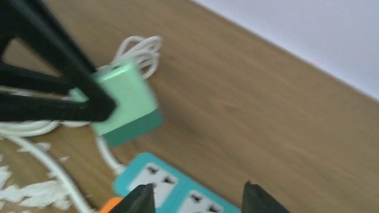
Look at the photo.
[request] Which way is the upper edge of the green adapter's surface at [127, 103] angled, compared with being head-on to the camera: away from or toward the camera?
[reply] Toward the camera
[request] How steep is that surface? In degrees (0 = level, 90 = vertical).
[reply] 61°
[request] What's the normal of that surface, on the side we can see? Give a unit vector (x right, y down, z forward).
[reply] x=0.24, y=0.34, z=-0.91
